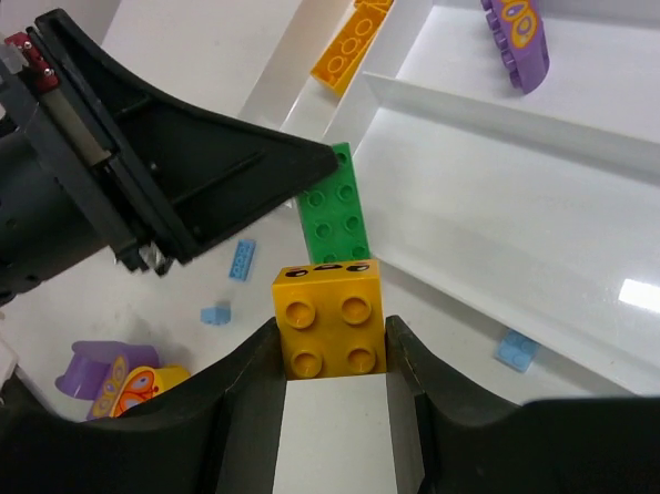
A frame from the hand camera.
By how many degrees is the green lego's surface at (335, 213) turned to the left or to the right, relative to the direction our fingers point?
17 degrees right.
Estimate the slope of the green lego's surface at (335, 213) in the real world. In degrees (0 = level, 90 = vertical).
49 degrees.
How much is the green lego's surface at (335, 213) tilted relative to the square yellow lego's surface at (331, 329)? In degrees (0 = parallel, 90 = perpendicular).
16 degrees.
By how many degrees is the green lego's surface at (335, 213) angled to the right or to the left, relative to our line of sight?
10 degrees right.
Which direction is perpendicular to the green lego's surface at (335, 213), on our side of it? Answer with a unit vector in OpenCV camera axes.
[0.17, 0.11, -0.98]
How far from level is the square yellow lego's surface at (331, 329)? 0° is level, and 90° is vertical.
37 degrees.
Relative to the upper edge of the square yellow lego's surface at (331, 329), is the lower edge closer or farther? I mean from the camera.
Farther.
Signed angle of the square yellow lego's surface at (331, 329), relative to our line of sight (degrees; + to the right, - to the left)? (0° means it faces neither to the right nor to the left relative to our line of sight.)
-6
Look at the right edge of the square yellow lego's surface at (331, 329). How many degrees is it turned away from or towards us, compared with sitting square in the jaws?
3 degrees towards.
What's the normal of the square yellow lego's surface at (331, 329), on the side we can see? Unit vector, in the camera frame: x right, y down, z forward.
[-0.10, 0.17, -0.98]
